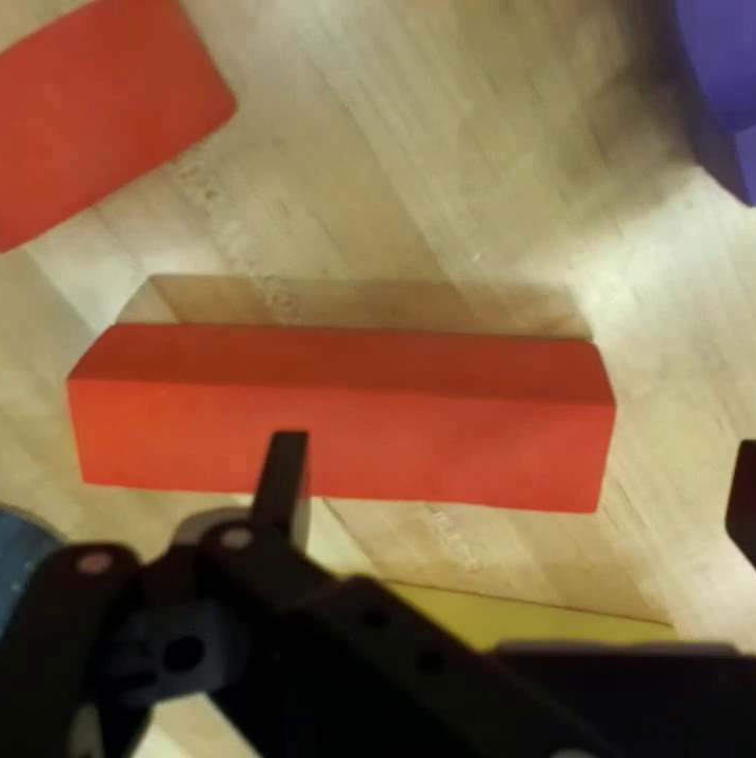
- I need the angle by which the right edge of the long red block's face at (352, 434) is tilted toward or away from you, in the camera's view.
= 8 degrees toward
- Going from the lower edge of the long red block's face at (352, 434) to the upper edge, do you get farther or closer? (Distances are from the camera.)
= closer
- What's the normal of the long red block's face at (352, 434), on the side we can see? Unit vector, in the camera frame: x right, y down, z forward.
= x=-0.09, y=0.43, z=-0.90
